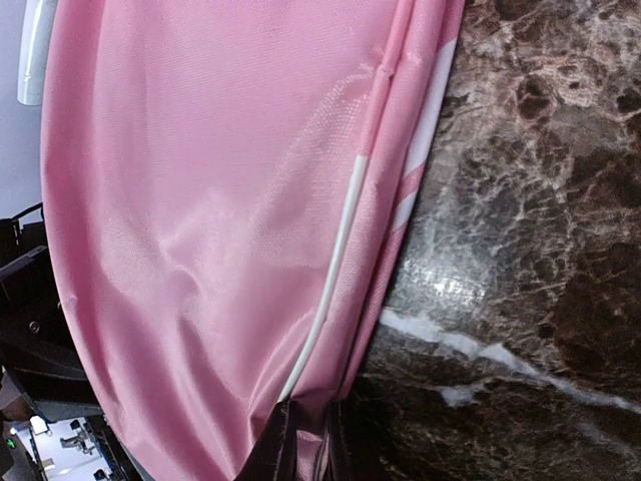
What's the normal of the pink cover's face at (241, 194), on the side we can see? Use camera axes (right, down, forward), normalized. (-0.51, 0.18, -0.84)
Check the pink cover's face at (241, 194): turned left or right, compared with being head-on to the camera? left
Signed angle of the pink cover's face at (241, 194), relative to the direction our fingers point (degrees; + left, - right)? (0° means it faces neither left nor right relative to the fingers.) 32
